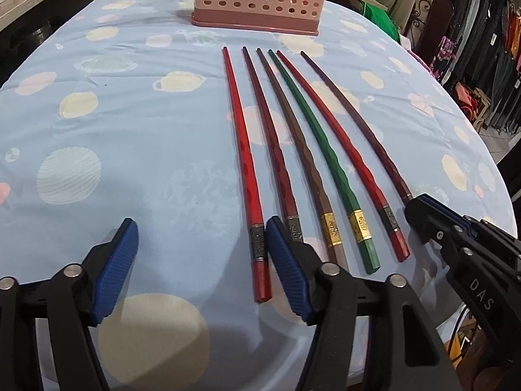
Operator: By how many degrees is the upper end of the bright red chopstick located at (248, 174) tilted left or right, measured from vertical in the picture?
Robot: Left by 9 degrees
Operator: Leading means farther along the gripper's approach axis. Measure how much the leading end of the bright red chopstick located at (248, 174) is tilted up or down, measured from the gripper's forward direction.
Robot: Up by 35 degrees
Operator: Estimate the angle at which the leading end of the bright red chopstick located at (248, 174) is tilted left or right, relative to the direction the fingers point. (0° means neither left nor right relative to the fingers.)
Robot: Left by 1 degree
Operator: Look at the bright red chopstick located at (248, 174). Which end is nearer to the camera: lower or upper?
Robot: Lower
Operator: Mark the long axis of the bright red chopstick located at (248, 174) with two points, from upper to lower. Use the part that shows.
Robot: (224, 47) and (264, 302)
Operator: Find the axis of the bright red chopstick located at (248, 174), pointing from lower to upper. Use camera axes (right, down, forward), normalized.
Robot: [-0.15, -0.87, 0.48]
